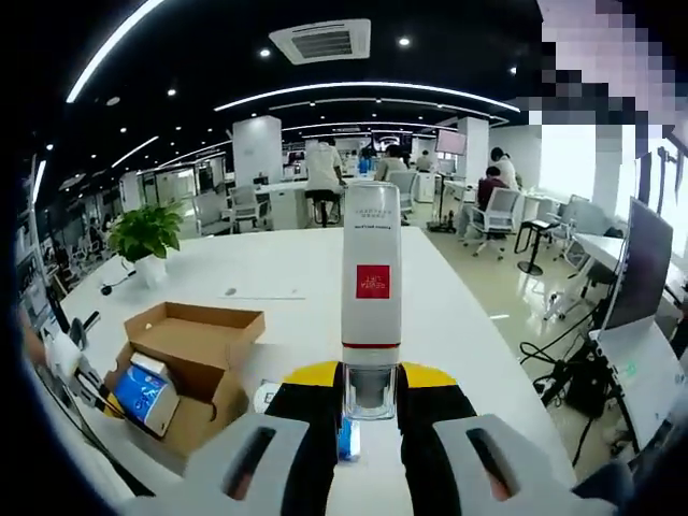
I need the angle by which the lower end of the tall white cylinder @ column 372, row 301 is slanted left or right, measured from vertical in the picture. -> Left by 1°
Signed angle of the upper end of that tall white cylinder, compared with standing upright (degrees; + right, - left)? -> 1
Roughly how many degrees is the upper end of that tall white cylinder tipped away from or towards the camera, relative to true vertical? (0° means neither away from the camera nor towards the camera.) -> Away by 35°
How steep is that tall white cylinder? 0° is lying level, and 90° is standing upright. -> 55°
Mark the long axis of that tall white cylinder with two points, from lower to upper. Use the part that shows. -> column 369, row 419 and column 374, row 182
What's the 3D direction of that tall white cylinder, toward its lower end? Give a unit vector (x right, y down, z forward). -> x=-0.03, y=0.98, z=-0.17
